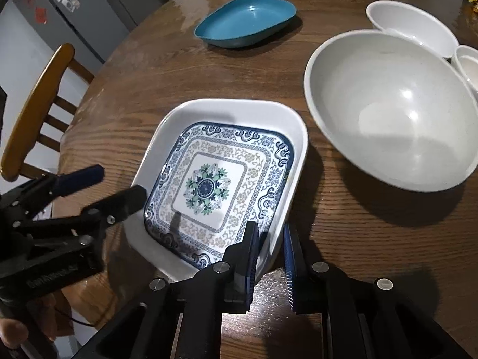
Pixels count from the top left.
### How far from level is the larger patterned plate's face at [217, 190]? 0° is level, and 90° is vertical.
3 deg.

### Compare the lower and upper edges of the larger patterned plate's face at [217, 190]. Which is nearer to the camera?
Lower.

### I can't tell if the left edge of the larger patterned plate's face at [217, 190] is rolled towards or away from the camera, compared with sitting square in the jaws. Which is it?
Away.

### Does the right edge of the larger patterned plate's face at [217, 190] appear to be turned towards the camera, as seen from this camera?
Yes.

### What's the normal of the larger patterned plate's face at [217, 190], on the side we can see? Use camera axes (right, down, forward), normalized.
[-0.36, -0.31, -0.88]

